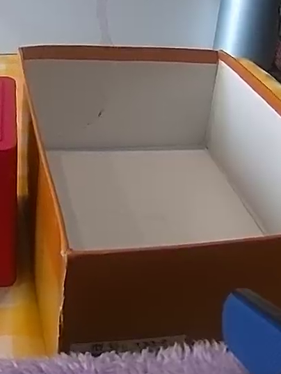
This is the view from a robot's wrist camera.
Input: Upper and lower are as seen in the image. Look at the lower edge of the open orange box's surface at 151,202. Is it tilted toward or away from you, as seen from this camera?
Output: Toward me.
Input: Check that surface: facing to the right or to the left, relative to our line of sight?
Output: To the right.
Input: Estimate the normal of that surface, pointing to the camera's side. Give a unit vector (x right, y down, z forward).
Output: (0.13, -0.81, -0.57)
